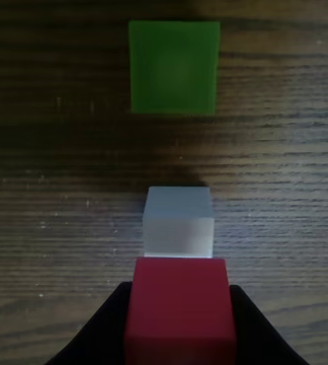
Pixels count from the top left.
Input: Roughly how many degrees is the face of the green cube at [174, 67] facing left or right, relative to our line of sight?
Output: 0°
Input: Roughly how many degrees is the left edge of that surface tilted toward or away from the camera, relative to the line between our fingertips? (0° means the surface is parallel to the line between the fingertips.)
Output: 4° toward
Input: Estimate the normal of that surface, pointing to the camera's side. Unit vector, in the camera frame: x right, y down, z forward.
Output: x=-0.03, y=0.42, z=-0.91
